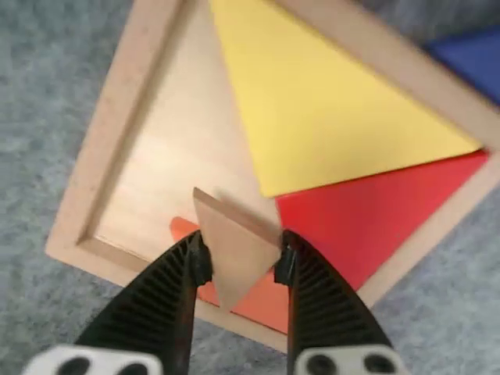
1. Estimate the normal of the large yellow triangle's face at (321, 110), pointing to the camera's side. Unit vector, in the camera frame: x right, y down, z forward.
(0.02, 0.48, -0.88)
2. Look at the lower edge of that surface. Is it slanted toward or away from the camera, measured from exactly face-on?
Away.
